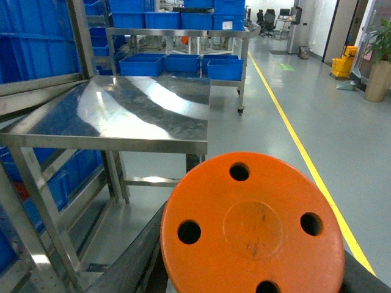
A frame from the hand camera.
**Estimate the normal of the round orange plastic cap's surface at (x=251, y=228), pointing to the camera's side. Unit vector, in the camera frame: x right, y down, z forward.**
[-0.04, -0.31, -0.95]

